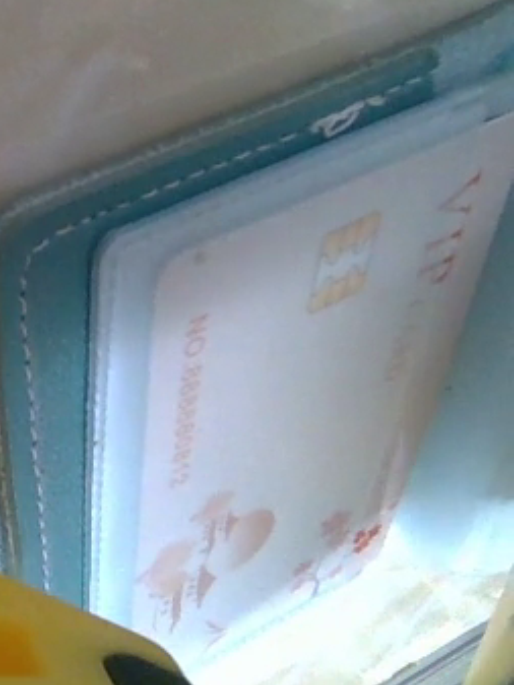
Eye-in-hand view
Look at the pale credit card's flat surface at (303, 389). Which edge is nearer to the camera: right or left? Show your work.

Normal (right, down, forward): x=0.70, y=0.53, z=-0.48
Result: The left edge

